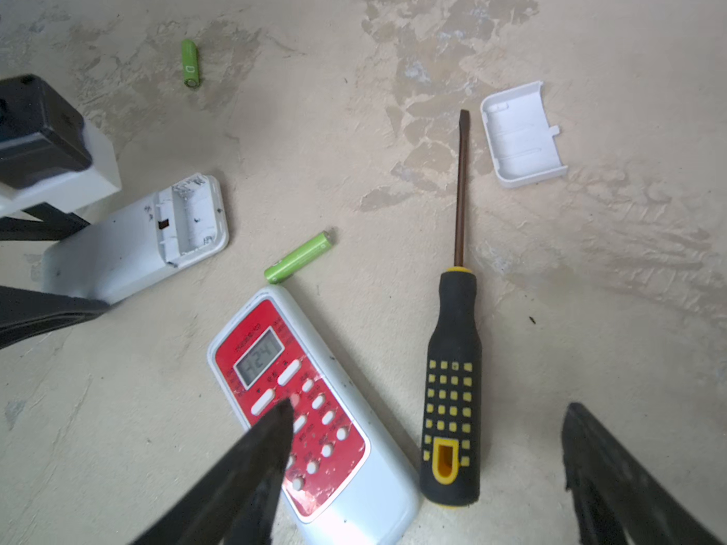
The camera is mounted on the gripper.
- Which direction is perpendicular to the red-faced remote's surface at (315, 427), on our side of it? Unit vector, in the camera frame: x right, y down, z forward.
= [-0.39, -0.20, -0.90]
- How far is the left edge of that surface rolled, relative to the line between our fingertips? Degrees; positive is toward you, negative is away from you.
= -13
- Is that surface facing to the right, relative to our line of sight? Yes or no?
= no
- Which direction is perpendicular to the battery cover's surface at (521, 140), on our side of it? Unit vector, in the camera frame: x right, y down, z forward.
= [-0.32, -0.17, -0.93]
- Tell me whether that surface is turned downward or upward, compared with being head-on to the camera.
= up
